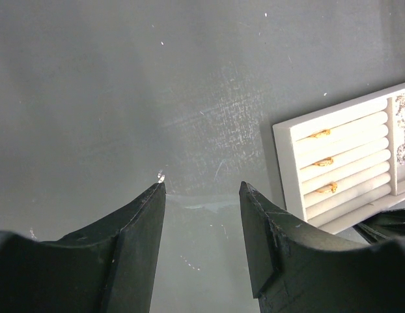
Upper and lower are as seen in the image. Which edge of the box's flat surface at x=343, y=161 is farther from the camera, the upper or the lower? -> the lower edge
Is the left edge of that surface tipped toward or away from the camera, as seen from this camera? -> toward
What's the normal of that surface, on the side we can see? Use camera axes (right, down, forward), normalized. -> x=0.32, y=0.16, z=-0.93
